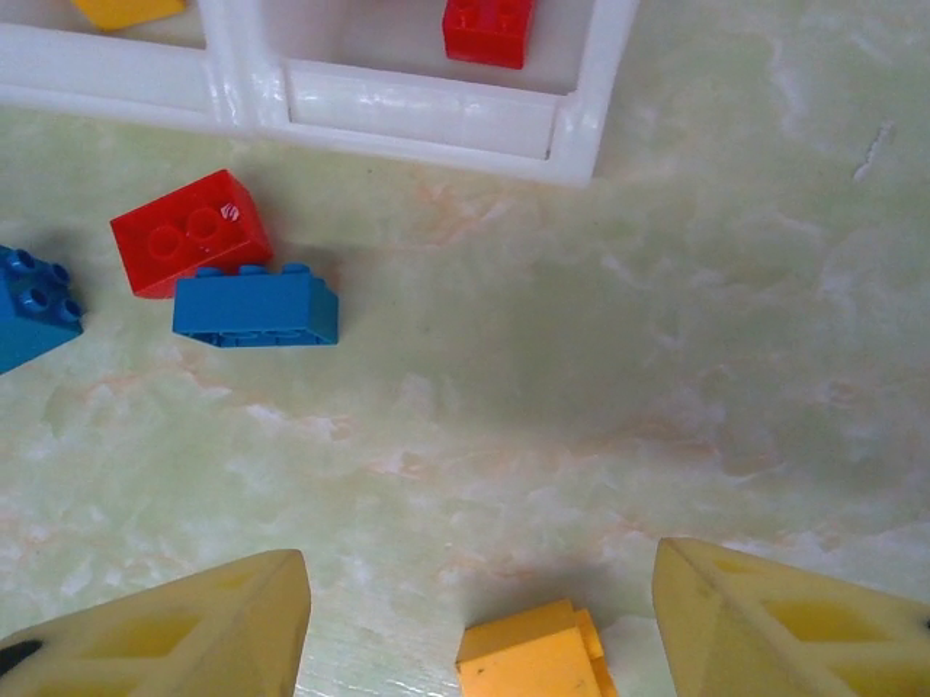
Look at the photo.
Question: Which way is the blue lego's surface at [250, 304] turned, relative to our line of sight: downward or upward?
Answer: Upward.

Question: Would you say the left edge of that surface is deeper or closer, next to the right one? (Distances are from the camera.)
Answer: Deeper.

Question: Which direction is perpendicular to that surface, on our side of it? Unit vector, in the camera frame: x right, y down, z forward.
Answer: (-0.09, -0.16, -0.98)

